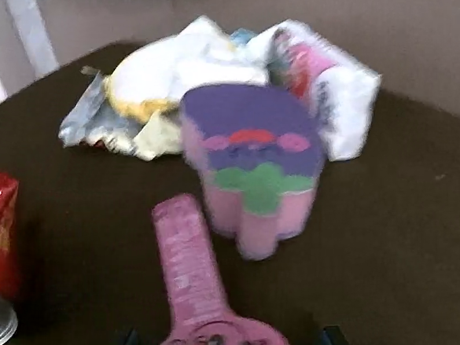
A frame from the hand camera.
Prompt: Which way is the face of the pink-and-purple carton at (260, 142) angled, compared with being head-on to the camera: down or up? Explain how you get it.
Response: Normal (right, down, forward): x=0.00, y=-0.76, z=-0.65
Result: up

